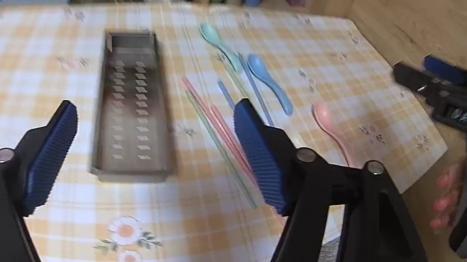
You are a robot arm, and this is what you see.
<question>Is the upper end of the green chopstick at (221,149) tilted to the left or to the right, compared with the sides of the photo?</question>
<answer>Left</answer>
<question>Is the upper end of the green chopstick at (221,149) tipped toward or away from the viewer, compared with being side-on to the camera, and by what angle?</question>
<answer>21° away</answer>
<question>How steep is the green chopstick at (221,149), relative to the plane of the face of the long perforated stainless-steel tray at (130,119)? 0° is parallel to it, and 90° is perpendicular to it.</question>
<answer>1°</answer>
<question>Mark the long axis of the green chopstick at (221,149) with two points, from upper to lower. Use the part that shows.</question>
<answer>(186,89) and (255,208)</answer>
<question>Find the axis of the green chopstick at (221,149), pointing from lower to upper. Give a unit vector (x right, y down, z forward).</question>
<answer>(-0.51, -0.78, 0.36)</answer>
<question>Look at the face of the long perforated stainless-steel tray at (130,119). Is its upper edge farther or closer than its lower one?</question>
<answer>Farther</answer>
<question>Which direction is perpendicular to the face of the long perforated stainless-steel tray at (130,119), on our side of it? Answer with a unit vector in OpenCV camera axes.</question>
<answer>(0.28, -0.56, -0.78)</answer>
